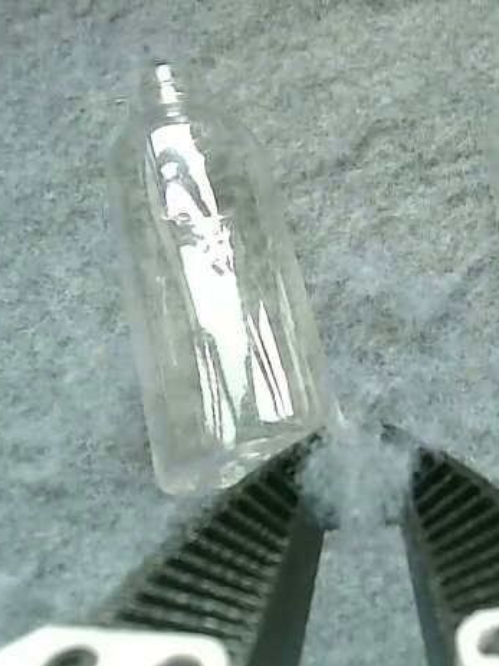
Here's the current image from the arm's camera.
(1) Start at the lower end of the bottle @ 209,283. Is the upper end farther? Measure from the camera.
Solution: Yes
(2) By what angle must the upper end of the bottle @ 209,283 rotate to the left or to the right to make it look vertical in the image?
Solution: Turn it 9° right
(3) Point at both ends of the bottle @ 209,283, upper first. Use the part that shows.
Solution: 175,64 and 241,483
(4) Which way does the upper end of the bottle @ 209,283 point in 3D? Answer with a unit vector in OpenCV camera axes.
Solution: x=-0.15, y=-0.87, z=0.47
